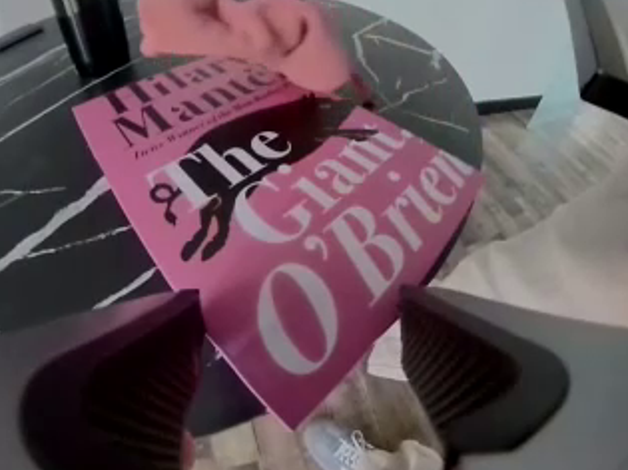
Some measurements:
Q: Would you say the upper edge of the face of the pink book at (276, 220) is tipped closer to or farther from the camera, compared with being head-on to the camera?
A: Farther.
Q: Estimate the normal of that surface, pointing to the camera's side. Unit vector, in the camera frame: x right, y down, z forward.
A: x=0.08, y=-0.53, z=-0.84
